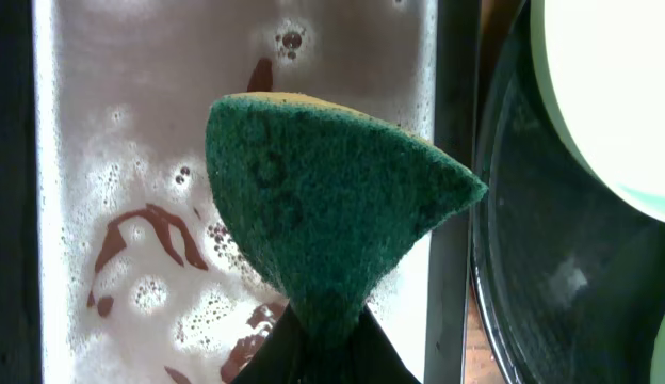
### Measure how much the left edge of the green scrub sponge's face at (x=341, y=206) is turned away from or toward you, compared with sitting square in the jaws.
1 deg toward me

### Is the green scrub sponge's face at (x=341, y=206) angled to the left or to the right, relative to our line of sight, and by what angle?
4 deg to the right

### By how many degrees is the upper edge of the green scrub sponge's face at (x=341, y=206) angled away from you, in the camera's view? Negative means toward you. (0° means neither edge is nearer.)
-8

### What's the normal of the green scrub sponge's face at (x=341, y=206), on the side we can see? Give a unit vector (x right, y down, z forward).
(0.04, 0.09, -0.99)

